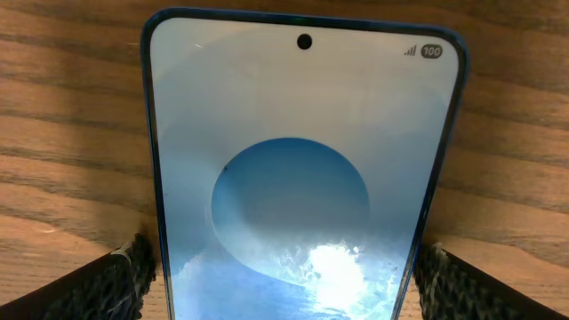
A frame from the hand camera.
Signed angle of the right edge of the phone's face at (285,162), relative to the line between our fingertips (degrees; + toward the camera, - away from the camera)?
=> 1
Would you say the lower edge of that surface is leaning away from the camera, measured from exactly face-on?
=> Yes.
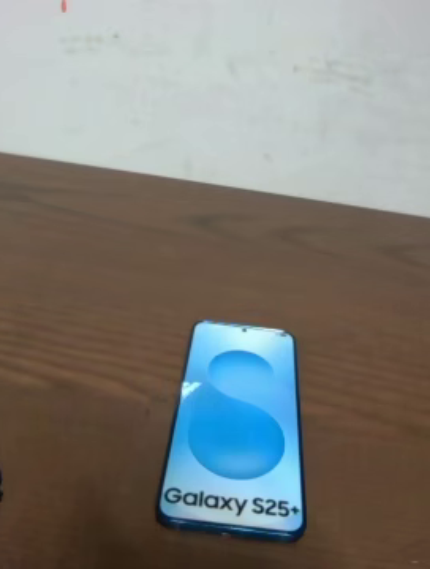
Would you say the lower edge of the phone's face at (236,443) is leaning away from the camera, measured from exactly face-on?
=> No.
